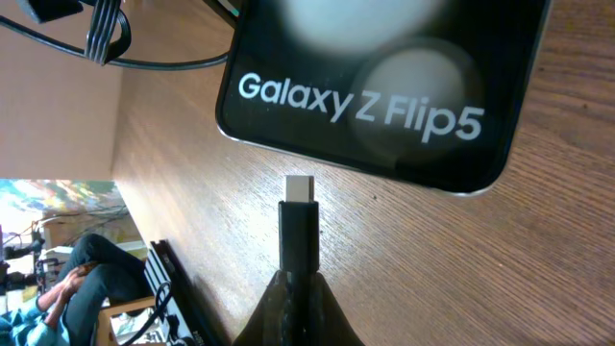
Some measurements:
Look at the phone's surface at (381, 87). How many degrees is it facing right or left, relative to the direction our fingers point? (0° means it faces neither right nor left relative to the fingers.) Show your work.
Normal (right, down, forward): [-0.33, -0.05, -0.94]
Fingers: [0.00, -0.42, 0.91]
Result: 22° left
